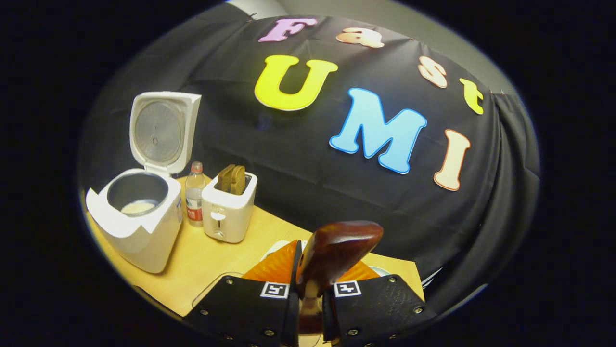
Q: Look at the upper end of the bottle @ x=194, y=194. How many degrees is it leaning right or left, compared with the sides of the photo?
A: 3° right.
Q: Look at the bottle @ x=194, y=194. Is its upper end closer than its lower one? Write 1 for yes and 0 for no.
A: 1
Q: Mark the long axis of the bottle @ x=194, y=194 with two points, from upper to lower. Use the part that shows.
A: x=197, y=161 and x=194, y=227
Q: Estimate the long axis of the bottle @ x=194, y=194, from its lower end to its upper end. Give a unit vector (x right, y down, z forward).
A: x=0.28, y=-0.95, z=-0.13
